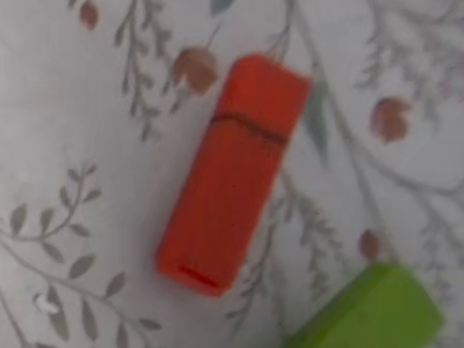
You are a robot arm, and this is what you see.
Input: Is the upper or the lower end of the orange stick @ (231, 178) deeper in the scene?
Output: The upper end
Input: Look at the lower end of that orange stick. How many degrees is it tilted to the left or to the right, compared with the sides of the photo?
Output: 22 deg to the left
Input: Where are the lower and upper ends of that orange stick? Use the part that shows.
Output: (186, 288) and (280, 57)
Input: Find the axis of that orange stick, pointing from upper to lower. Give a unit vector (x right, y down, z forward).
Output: x=-0.29, y=0.89, z=-0.35
